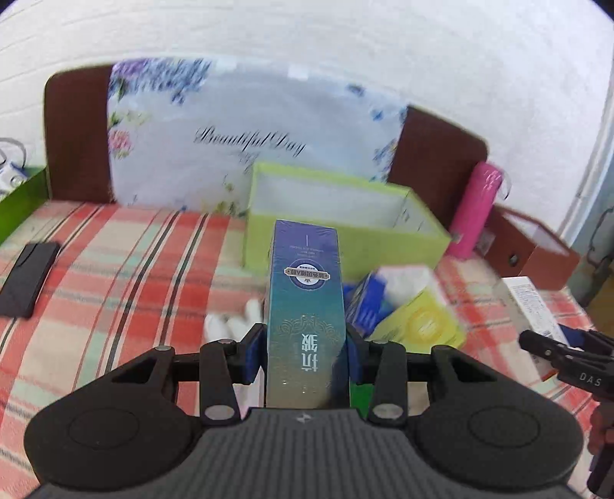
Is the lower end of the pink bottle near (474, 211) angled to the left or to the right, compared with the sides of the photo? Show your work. Ends: lower (455, 259); upper (490, 163)
Result: left
